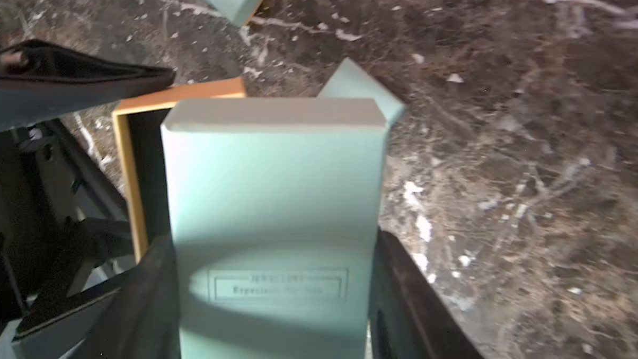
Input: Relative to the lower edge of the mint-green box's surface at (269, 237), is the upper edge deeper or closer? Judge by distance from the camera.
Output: closer
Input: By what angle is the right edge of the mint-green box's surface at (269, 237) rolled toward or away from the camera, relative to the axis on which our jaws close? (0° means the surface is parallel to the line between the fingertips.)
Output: 0 deg
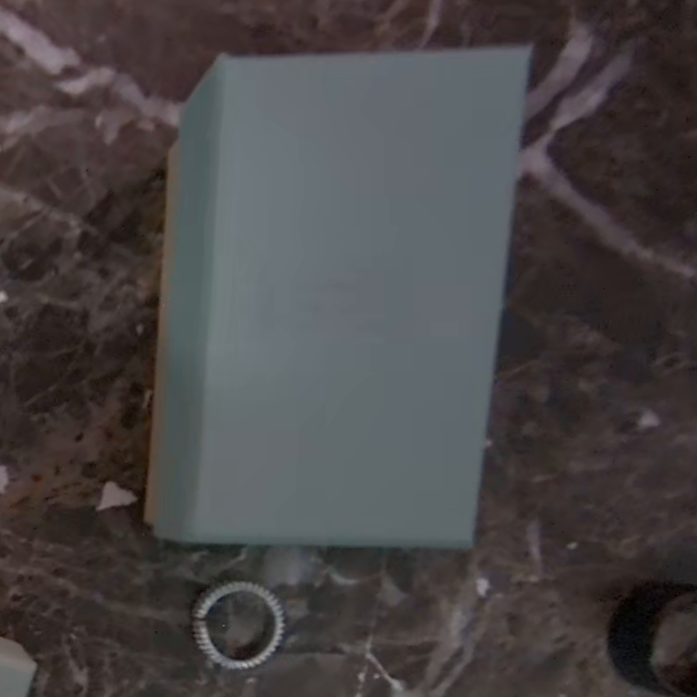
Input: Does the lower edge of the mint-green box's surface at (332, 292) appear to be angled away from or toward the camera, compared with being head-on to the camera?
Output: toward
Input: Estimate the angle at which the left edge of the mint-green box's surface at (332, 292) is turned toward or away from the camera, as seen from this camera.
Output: 33 deg toward
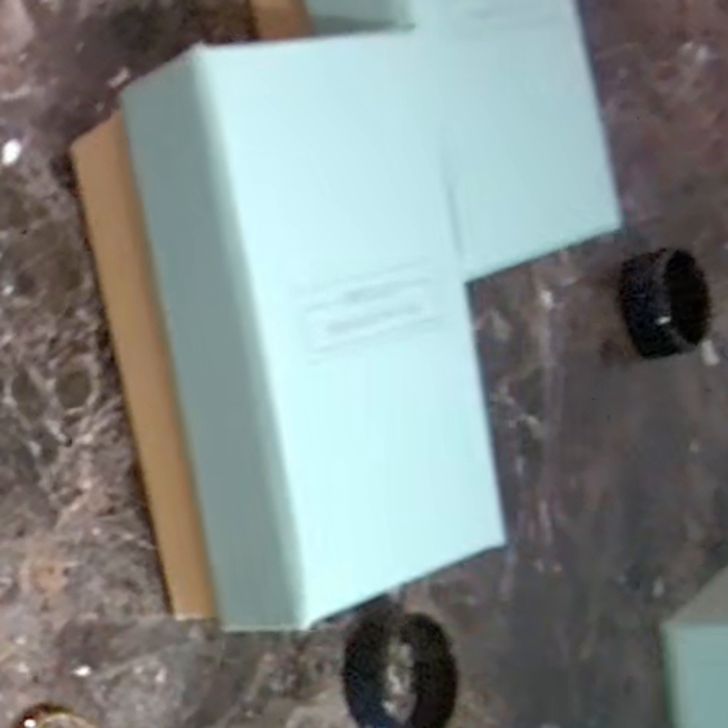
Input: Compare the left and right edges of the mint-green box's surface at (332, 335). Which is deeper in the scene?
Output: right
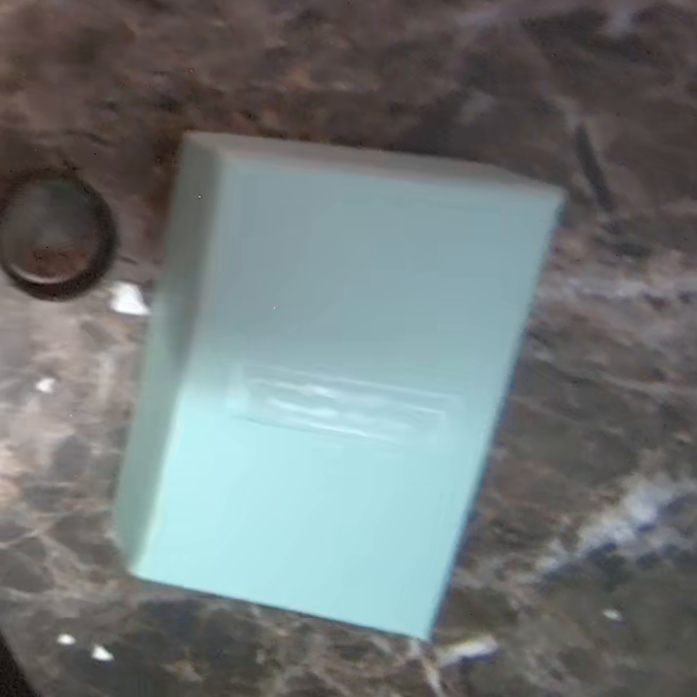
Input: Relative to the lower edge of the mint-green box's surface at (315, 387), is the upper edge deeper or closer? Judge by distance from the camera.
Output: closer
